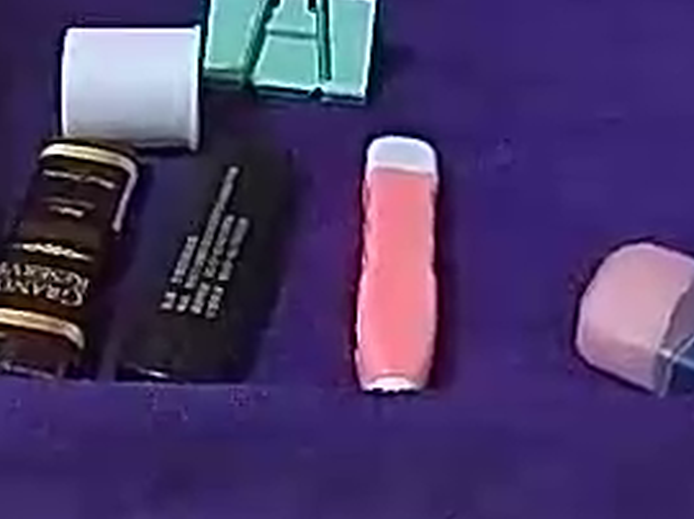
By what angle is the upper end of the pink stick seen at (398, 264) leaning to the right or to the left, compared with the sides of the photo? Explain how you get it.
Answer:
Ends: upper (401, 137); lower (395, 392)
Result: right by 1 degree
